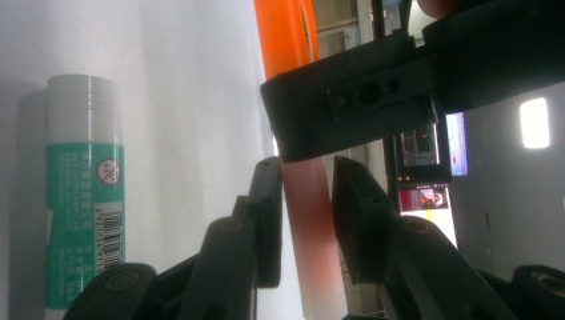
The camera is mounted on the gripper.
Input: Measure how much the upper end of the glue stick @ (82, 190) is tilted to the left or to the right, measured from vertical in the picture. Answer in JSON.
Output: {"direction": "right", "degrees": 2}
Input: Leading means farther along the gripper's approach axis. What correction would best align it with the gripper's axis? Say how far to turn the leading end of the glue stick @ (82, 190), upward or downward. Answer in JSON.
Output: {"turn": "down", "degrees": 67}
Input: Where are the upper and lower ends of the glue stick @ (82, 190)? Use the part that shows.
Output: (86, 75) and (78, 313)
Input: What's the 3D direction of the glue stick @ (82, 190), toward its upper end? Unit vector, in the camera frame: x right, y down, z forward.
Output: x=-0.04, y=-0.99, z=0.10
